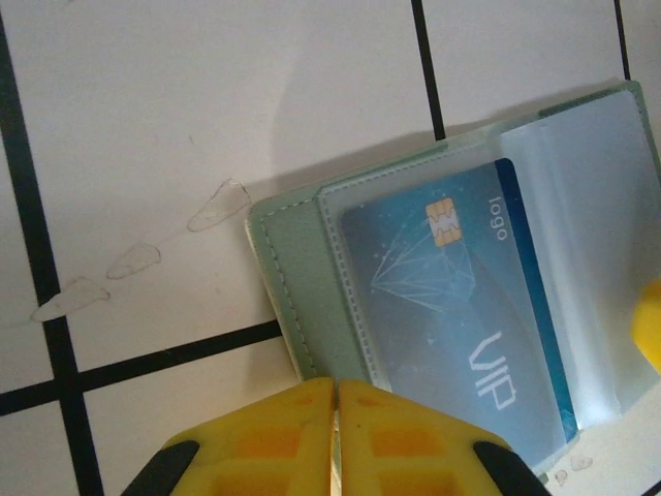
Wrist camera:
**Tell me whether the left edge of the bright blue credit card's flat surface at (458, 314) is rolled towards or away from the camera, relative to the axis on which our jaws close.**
Towards.

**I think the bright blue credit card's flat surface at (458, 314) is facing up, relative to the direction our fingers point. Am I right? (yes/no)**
Yes.

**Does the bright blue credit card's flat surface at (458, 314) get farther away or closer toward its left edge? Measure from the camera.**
Closer.

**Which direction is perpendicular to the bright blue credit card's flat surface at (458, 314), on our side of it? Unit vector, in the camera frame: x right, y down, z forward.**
x=0.39, y=-0.02, z=-0.92

